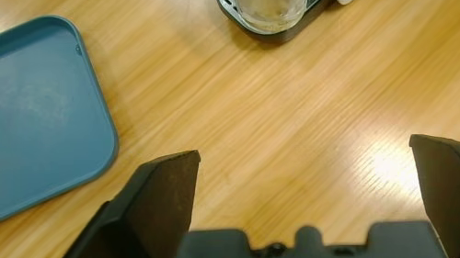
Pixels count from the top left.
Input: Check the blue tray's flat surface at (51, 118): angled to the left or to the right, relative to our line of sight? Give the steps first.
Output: Normal (right, down, forward): [-0.17, -0.30, -0.94]
Result: left
